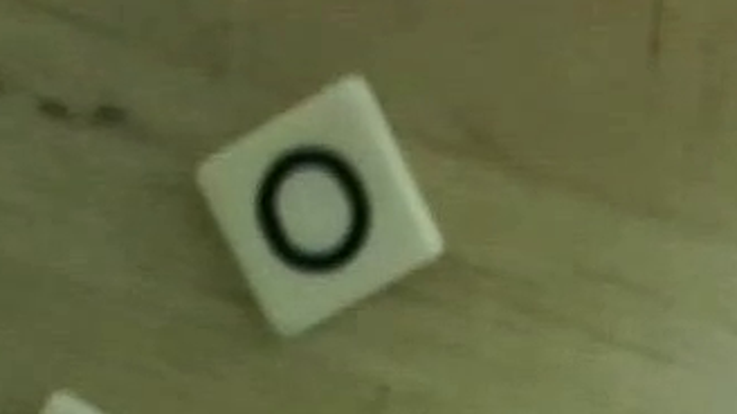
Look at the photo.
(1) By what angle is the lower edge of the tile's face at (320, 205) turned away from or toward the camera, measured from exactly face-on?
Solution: 5° toward the camera
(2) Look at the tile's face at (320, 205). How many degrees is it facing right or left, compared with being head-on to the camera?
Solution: 7° left
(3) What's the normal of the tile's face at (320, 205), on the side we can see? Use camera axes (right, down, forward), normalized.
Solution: (-0.10, -0.08, -0.99)
